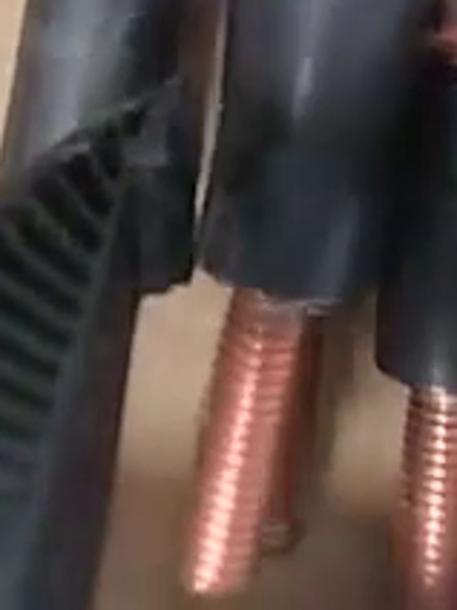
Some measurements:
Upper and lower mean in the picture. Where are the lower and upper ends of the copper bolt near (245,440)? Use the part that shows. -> (214,597) and (273,295)
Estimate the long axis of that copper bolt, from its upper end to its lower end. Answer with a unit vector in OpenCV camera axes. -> (-0.19, 0.97, 0.18)
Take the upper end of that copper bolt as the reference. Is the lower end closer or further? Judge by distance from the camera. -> Further.
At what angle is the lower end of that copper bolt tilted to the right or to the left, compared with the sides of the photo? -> Left by 11 degrees.
